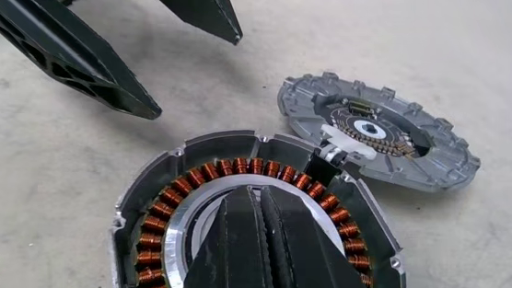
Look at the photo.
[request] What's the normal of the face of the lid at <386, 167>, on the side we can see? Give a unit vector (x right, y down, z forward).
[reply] (0.28, -0.80, -0.53)
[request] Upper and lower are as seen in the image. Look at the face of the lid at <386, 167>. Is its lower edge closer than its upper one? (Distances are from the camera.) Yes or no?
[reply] yes
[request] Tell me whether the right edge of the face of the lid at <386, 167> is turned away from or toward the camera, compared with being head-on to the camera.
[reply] away
